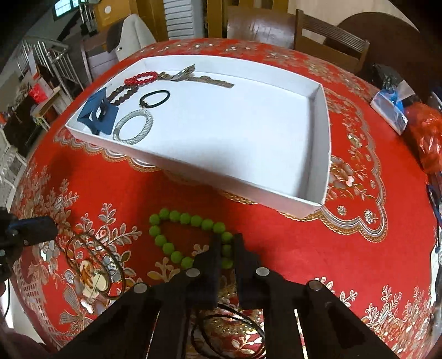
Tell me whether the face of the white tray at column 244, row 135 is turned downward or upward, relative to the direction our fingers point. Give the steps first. Normal (right, down, forward): x=0.00, y=-0.49, z=-0.87
Fingers: x=0.01, y=-0.16, z=0.99
Result: Upward.
